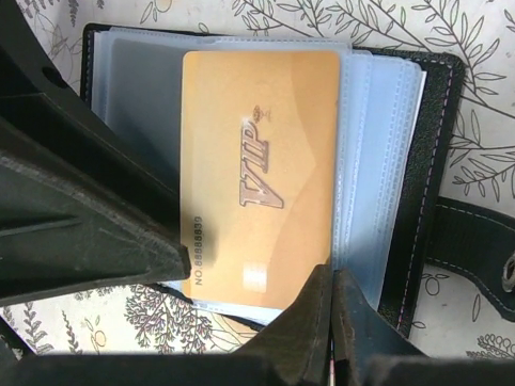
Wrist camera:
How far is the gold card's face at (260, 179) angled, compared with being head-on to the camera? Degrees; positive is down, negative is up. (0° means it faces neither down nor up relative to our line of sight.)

3

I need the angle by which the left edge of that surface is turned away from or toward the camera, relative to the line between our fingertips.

18° away from the camera

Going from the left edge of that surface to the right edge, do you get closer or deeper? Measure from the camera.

Closer

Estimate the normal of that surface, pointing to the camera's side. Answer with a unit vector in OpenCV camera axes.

(-0.47, 0.07, -0.88)

